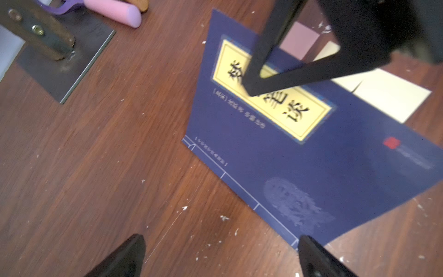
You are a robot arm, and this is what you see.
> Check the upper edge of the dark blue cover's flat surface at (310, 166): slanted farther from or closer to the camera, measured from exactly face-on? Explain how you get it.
Normal (right, down, forward): (-0.56, 0.36, -0.75)
Result: Closer.
